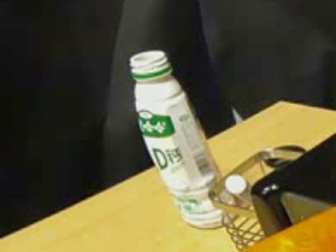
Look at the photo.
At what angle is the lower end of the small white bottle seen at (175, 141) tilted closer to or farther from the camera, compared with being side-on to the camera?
22° farther from the camera.
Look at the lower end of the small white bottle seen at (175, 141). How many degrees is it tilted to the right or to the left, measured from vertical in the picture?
19° to the right.
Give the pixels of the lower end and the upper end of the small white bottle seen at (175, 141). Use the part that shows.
(210, 227) and (150, 52)
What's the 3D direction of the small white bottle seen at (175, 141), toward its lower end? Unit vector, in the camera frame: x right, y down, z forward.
x=0.23, y=0.91, z=0.33
